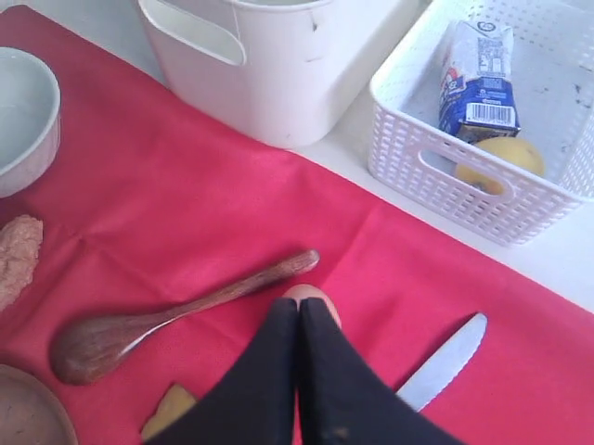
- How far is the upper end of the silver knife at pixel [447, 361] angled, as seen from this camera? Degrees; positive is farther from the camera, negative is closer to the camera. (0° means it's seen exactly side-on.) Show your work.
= Ends: upper [488, 318]; lower [406, 404]
Axis, lower to upper (right, down, forward): [0.75, -0.61, 0.26]
Result: 17
